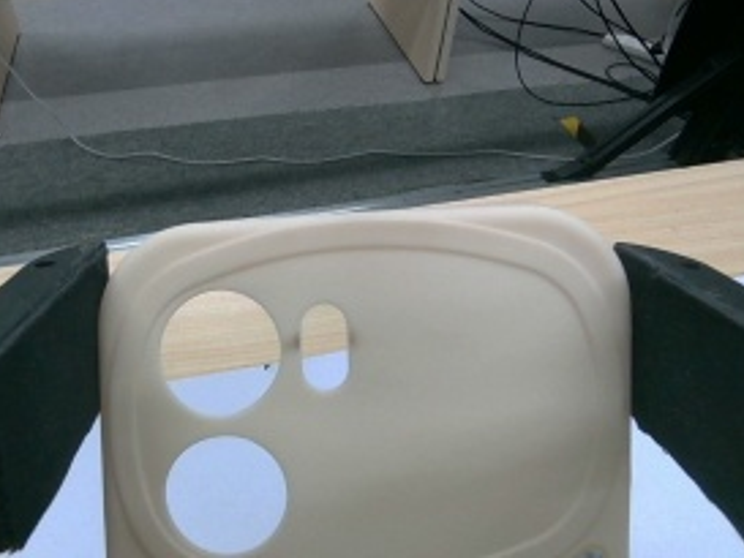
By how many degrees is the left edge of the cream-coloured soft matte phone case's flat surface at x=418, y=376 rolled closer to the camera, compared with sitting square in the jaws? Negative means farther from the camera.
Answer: 1
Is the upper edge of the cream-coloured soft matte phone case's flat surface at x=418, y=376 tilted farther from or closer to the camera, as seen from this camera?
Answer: closer to the camera
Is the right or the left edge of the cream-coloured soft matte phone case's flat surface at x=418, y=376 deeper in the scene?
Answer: the right edge
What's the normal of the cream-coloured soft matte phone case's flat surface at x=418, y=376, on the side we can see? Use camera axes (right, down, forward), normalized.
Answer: [0.12, 0.11, -0.99]
